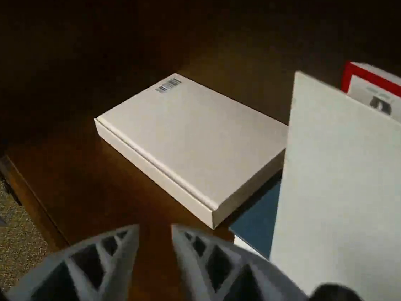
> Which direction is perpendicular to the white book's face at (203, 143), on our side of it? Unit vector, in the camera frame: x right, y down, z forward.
(-0.08, -0.72, -0.69)
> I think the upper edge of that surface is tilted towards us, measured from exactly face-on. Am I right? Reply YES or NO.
NO
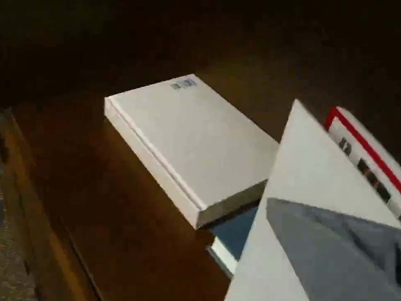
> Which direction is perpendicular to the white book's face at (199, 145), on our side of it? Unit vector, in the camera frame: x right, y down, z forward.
(0.12, -0.74, -0.66)
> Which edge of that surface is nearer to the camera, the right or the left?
Left.
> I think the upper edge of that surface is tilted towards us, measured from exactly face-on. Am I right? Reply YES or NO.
NO
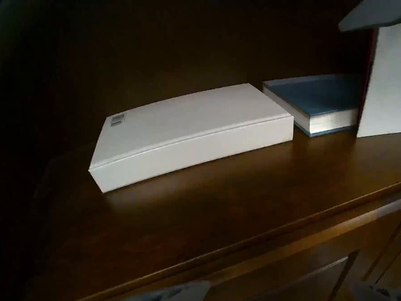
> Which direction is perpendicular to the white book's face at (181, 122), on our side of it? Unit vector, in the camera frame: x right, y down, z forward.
(-0.21, -0.85, -0.49)
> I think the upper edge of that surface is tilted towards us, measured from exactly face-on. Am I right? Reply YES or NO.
NO
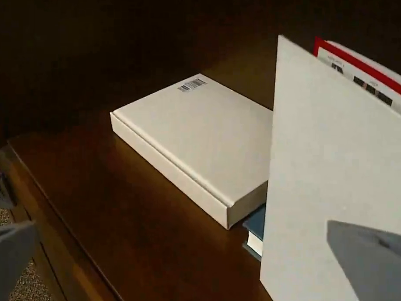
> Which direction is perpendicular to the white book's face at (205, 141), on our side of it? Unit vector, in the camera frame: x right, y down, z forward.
(-0.06, -0.78, -0.62)
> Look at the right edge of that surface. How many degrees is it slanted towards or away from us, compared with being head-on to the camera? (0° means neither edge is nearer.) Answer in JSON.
{"direction": "towards", "degrees": 5}
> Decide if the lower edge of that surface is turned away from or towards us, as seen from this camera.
Towards.
